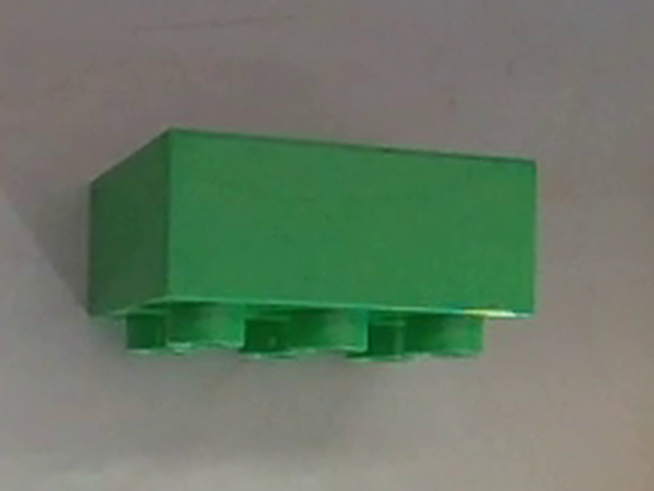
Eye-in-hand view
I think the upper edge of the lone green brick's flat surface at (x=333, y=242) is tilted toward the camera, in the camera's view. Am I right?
no
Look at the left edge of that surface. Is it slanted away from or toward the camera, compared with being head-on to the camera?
toward
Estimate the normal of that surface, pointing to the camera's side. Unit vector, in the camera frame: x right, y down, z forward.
[0.44, -0.12, -0.89]
